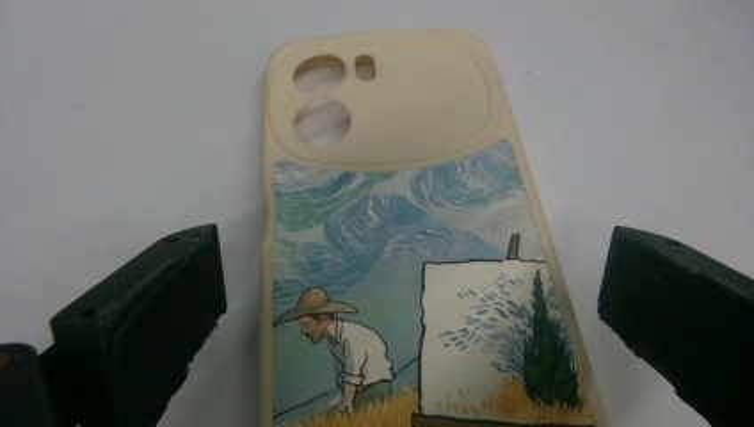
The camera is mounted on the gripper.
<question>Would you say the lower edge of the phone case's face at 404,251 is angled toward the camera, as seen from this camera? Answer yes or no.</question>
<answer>Yes.</answer>
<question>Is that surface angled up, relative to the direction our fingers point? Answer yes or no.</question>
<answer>Yes.</answer>
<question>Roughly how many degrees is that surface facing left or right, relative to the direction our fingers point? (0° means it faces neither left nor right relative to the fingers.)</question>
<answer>2 deg left.</answer>
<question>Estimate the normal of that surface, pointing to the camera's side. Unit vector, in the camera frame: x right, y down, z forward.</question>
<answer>[-0.02, -0.44, -0.90]</answer>
